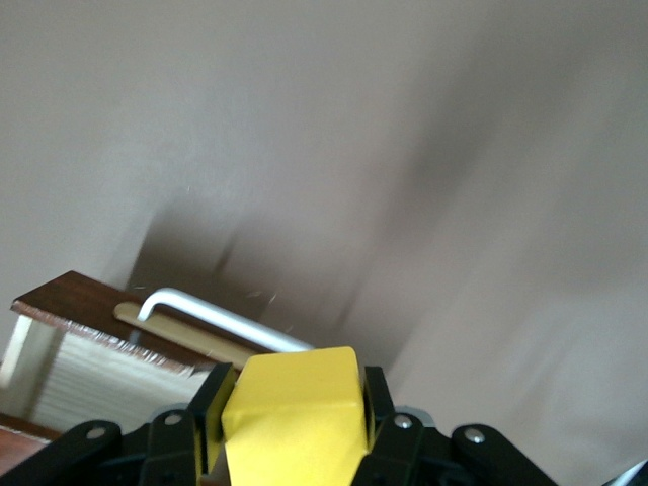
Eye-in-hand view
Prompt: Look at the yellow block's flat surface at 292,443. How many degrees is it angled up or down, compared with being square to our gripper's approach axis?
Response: down by 4°

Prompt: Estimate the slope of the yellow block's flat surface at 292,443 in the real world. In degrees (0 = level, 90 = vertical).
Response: 8°

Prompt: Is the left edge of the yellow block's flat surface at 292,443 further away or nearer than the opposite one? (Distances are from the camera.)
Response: further away

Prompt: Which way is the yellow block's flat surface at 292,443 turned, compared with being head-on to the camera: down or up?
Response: down

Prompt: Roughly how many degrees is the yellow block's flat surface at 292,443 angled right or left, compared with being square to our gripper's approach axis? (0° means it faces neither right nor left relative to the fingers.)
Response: left by 5°

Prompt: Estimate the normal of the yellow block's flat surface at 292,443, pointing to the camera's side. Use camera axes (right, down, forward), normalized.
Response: (-0.08, 0.19, -0.98)

